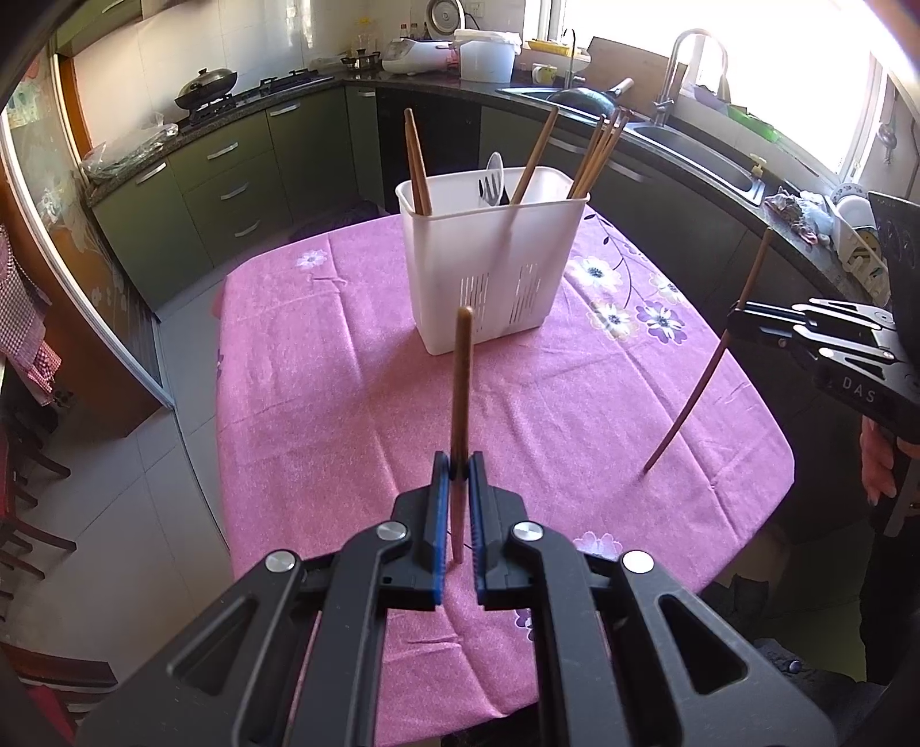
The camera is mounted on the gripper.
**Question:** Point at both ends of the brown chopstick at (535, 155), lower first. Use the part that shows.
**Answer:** (514, 205) and (557, 106)

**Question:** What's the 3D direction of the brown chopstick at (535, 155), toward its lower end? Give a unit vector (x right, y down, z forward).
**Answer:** x=-0.27, y=0.54, z=0.80

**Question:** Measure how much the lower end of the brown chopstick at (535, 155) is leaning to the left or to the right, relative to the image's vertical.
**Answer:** Left by 24°

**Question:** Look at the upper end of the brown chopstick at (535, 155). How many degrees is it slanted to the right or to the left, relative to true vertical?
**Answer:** Right by 13°

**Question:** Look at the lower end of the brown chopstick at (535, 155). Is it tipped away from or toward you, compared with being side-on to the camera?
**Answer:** Away

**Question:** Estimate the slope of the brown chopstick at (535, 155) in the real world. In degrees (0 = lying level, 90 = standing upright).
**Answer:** 77°

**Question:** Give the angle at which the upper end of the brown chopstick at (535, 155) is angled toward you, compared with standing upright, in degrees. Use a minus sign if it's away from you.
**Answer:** -3

